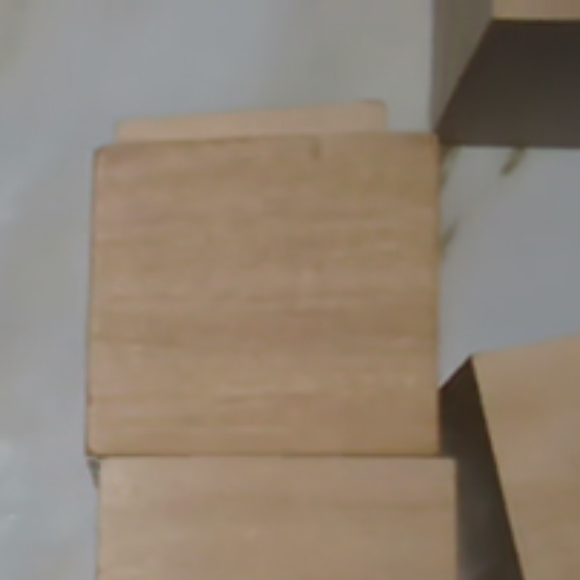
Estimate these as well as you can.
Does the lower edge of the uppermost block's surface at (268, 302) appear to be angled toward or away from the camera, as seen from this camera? Toward
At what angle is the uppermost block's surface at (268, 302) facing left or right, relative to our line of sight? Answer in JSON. {"direction": "right", "degrees": 5}
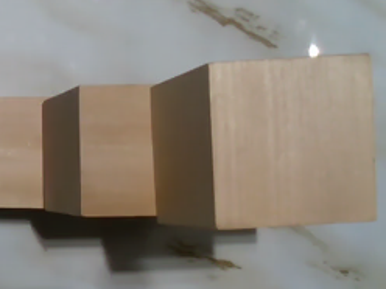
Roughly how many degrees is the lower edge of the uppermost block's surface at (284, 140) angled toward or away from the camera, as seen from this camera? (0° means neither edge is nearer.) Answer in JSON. {"direction": "toward", "degrees": 3}
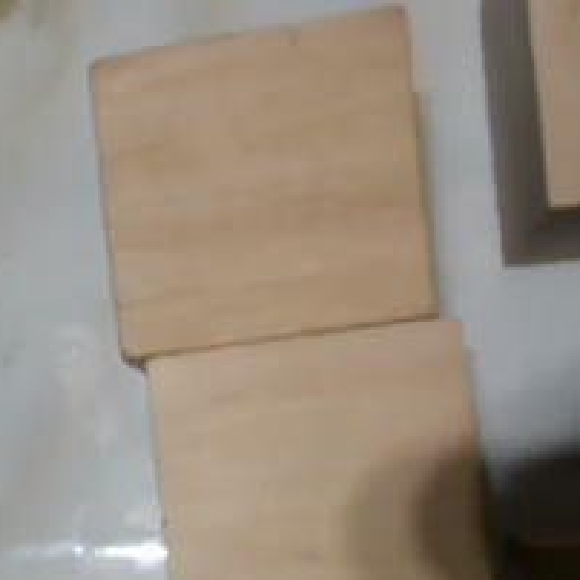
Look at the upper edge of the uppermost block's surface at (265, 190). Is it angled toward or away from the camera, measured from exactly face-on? Away
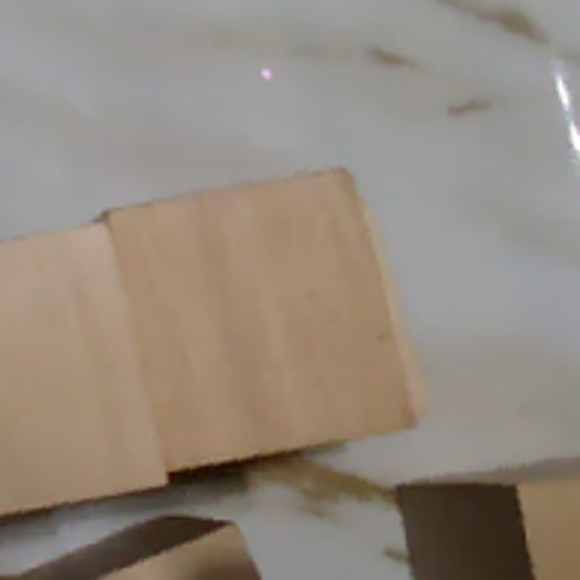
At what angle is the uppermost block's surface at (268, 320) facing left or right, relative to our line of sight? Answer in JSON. {"direction": "right", "degrees": 18}
